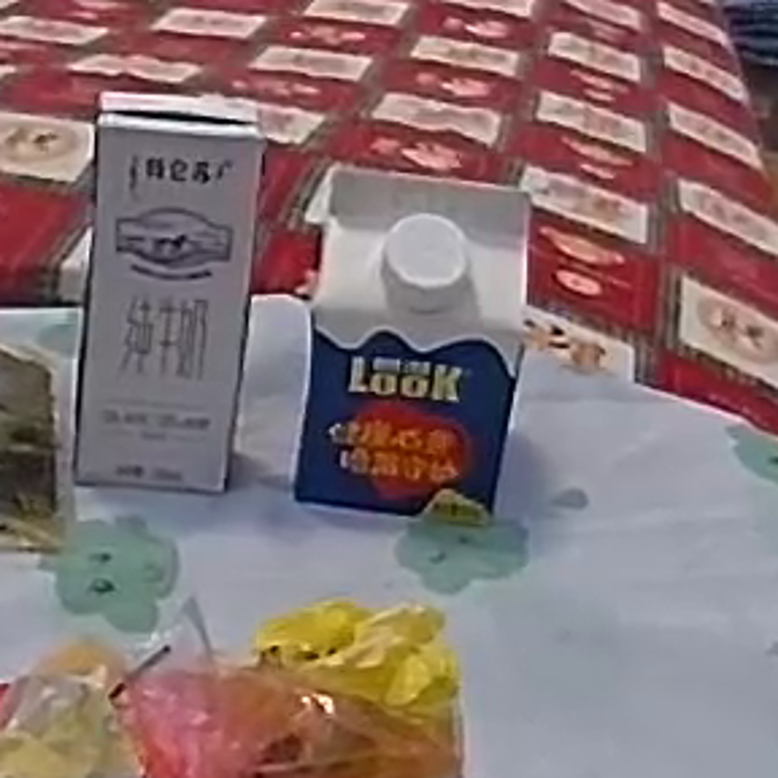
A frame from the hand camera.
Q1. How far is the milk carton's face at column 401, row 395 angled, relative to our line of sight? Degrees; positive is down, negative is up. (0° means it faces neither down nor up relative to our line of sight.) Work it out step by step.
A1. Normal (right, down, forward): [0.00, 0.47, -0.88]
Result: 28

